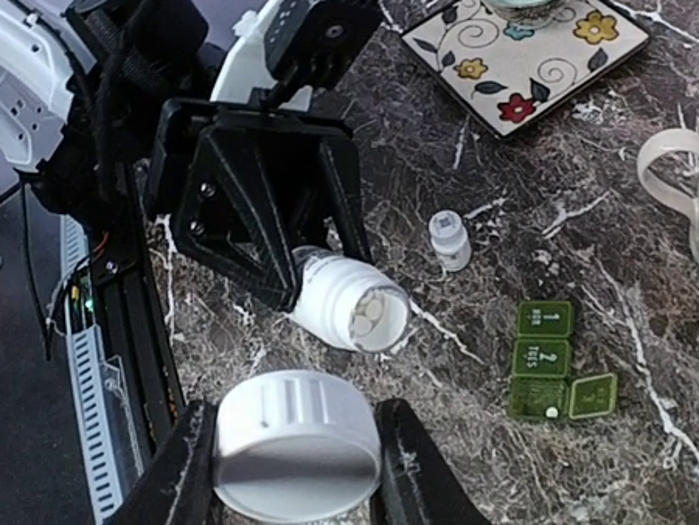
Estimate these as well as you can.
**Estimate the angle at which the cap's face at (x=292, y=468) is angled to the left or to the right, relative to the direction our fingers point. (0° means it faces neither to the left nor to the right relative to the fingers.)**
3 degrees to the right

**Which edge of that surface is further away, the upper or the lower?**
The lower edge

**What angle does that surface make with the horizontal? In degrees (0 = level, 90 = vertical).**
67 degrees

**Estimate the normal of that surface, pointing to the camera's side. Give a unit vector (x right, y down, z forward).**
x=0.14, y=0.55, z=-0.82

